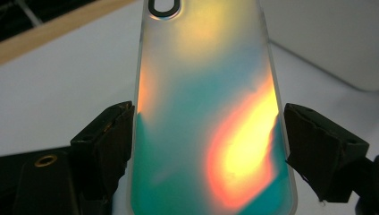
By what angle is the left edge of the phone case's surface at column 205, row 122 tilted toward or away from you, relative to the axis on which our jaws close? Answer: Away by 2 degrees
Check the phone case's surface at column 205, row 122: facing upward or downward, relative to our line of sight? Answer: Up
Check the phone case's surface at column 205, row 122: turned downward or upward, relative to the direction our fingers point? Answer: Up
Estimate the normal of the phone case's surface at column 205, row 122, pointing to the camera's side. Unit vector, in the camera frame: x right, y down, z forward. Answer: (-0.04, -0.30, -0.95)
